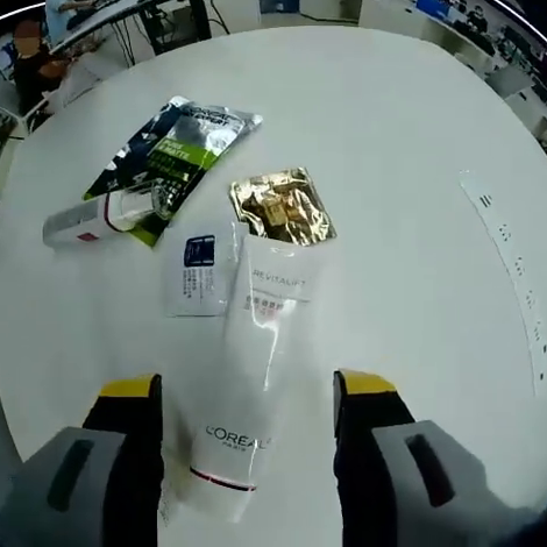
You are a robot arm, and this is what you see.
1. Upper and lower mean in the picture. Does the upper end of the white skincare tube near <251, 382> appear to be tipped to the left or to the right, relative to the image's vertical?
Right.
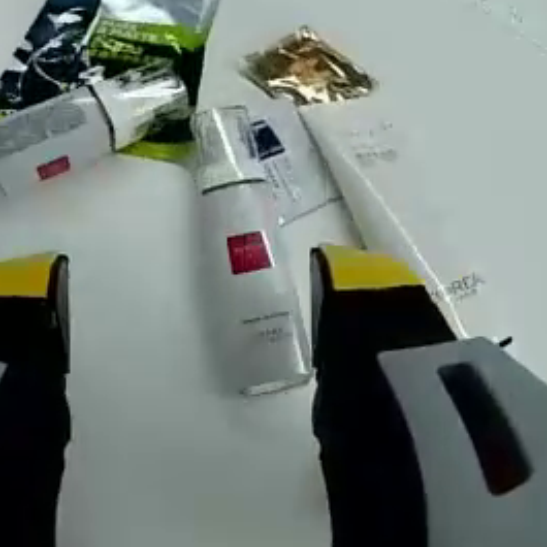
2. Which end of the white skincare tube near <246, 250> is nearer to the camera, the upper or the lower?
Lower.
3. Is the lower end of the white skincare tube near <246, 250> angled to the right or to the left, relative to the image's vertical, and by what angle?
12 deg right.
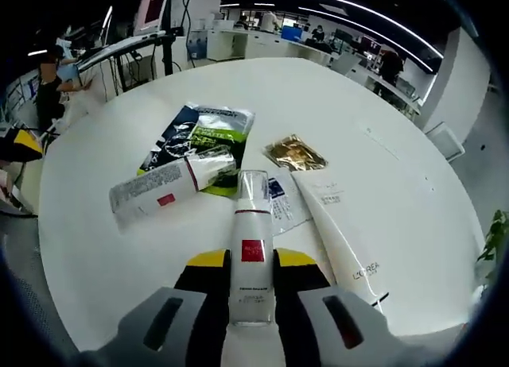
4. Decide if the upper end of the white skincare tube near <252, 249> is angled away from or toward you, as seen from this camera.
Away.
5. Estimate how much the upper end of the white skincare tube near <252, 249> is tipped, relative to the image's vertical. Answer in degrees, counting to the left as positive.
-1
